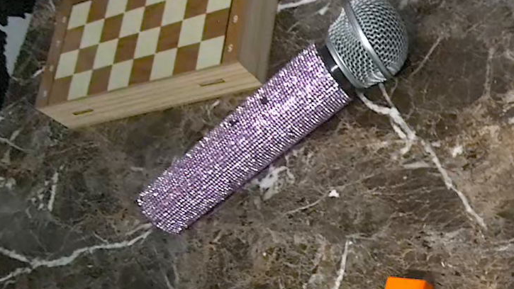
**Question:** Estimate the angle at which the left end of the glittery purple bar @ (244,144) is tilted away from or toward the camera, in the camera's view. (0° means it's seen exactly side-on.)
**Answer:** 23 deg away

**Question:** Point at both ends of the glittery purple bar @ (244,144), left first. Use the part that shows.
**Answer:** (152,223) and (331,69)

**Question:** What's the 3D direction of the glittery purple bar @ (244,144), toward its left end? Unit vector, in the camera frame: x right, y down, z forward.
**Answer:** x=-0.71, y=0.60, z=0.37

